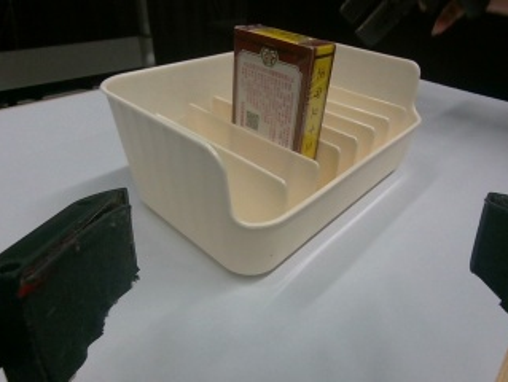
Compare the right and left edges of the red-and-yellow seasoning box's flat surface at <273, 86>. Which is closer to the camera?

The right edge.

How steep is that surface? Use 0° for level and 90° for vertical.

86°.

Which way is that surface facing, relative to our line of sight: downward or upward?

Downward.

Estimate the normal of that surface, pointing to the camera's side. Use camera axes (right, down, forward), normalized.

[-0.67, 0.36, -0.64]

